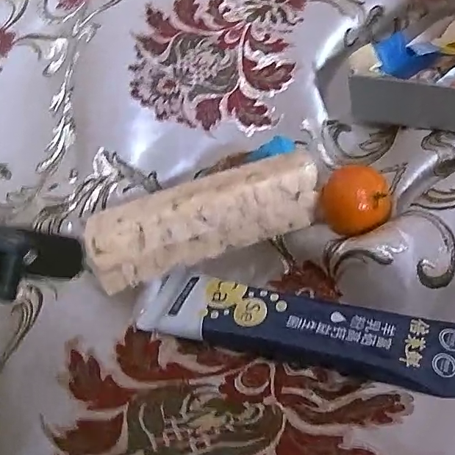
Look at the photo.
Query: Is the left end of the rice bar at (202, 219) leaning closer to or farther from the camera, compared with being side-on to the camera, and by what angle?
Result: farther from the camera by 5°
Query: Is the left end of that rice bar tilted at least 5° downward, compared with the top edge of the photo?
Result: yes
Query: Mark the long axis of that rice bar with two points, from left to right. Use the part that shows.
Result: (85, 262) and (322, 181)
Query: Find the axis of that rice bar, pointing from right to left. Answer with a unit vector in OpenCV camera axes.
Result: [-0.95, 0.30, 0.05]
